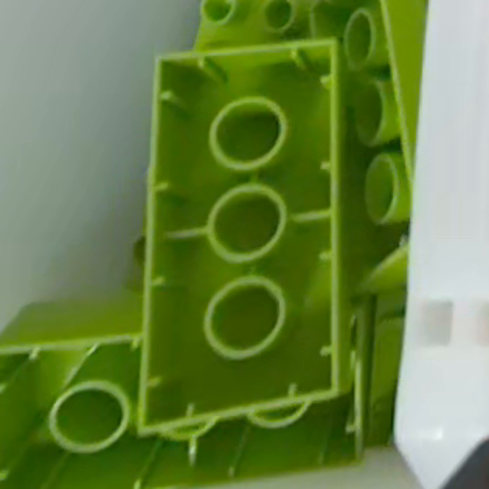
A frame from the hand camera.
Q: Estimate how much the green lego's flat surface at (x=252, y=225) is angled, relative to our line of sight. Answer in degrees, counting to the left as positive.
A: 19
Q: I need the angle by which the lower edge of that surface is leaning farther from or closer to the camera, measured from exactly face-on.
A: 8 degrees closer.
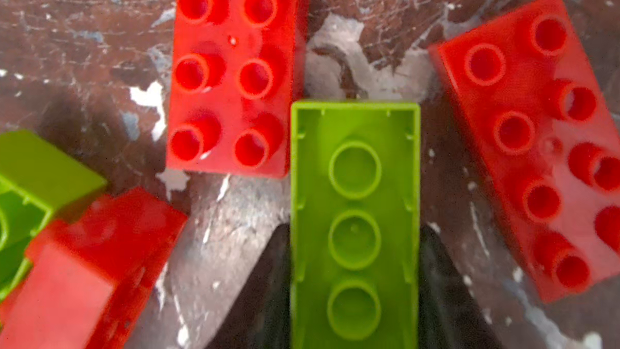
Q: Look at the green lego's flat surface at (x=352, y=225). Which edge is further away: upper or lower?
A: Lower.
